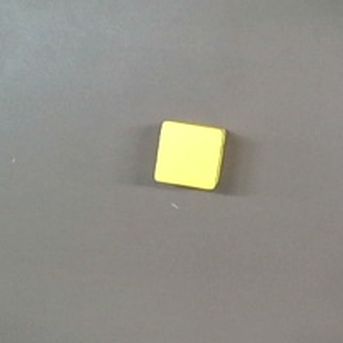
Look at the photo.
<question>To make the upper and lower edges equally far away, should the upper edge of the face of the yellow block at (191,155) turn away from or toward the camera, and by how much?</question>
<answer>0 deg</answer>
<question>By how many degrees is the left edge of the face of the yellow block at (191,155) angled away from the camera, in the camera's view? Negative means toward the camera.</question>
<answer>7</answer>
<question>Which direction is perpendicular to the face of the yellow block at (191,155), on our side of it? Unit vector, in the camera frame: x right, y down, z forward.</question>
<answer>(-0.15, 0.03, -0.99)</answer>
